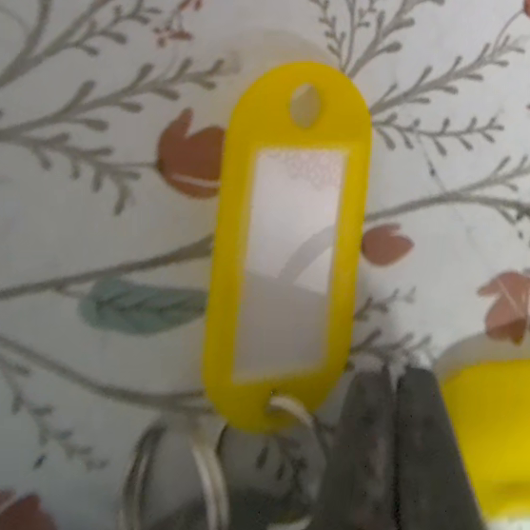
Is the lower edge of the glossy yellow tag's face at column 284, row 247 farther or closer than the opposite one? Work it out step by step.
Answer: Normal (right, down, forward): x=0.09, y=0.35, z=-0.93
Result: Farther
